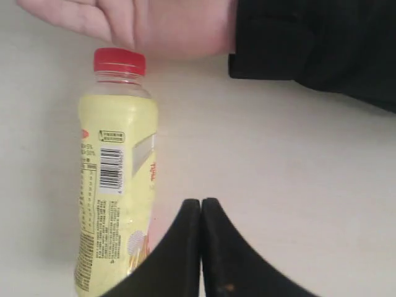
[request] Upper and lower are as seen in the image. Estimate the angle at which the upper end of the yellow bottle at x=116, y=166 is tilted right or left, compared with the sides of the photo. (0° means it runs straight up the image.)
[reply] 0°
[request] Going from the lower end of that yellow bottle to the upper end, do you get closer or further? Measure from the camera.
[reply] Closer
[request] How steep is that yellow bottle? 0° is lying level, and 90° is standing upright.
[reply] 1°
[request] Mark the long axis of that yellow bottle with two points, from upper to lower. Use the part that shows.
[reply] x=115, y=48 and x=116, y=294
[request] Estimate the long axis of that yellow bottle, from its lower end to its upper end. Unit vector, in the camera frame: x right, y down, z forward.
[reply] (0.01, -0.99, -0.10)
